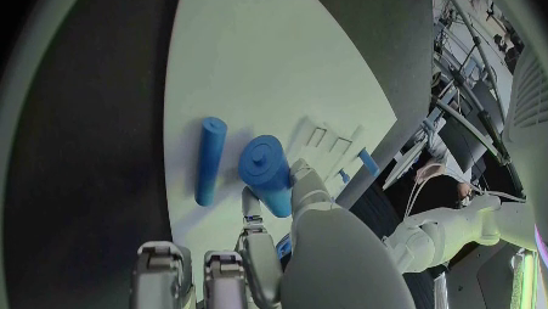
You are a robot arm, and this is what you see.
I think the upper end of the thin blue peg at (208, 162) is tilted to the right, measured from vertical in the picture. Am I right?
yes
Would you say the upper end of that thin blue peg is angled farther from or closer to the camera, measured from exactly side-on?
closer to the camera
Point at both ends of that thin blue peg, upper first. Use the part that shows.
(216, 117) and (203, 206)
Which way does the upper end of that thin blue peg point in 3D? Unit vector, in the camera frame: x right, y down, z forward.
[0.41, -0.78, -0.48]
